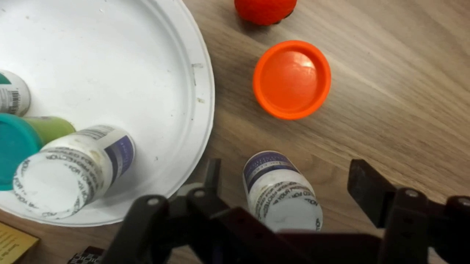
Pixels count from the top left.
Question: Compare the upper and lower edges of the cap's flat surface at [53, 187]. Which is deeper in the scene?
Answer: Lower.

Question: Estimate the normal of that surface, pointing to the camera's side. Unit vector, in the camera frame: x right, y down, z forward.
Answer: (0.08, 0.18, -0.98)

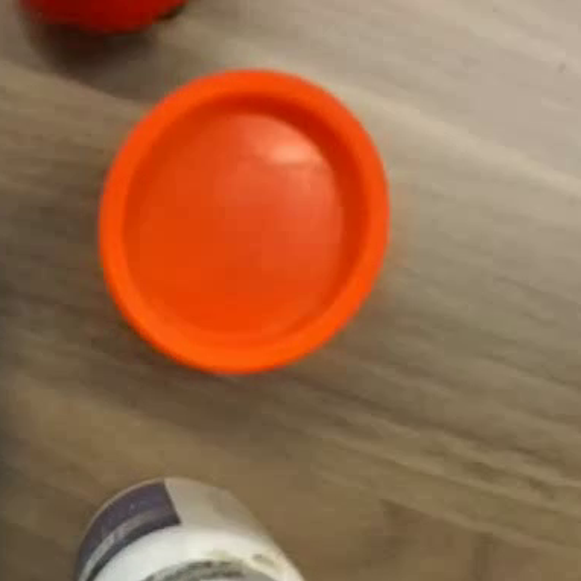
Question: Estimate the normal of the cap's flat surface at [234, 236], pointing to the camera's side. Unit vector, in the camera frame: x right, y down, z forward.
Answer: (0.19, 0.04, -0.98)

